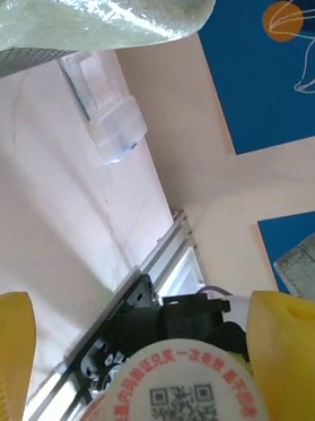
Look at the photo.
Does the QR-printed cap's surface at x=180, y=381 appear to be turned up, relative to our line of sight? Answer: yes
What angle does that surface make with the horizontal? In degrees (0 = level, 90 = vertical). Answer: 64°
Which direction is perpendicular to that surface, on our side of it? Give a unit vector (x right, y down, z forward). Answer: [-0.01, -0.67, -0.74]
